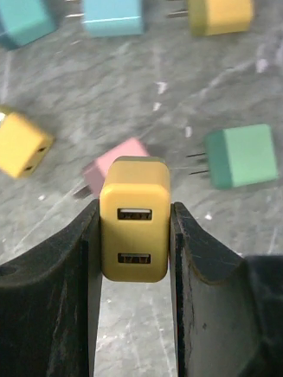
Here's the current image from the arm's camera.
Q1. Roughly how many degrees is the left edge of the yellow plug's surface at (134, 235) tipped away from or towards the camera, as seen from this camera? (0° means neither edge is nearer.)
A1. 5° away.

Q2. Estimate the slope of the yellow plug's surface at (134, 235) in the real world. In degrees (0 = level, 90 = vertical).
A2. 13°.

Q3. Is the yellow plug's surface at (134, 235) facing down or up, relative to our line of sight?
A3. Down.

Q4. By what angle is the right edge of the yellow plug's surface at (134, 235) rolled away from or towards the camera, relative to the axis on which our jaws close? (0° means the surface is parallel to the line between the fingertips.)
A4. 1° towards.

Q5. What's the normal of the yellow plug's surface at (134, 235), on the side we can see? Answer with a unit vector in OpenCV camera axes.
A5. (-0.06, 0.27, -0.96)

